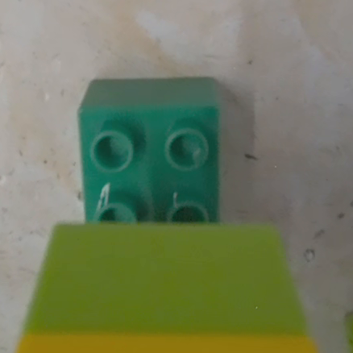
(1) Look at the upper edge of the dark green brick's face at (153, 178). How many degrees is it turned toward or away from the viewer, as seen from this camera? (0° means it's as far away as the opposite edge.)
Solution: 20 deg toward
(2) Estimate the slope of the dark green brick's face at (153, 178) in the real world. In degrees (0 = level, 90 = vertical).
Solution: 8 deg
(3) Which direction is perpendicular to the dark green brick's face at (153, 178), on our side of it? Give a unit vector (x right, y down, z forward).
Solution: [0.02, 0.34, -0.94]
